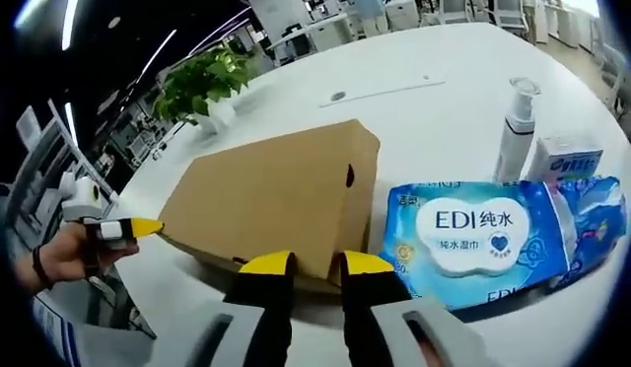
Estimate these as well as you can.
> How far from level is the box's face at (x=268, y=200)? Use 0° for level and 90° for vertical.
5°
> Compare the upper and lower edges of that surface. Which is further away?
upper
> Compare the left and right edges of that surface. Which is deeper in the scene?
left
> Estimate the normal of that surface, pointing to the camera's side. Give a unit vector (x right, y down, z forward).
x=-0.42, y=-0.54, z=-0.73
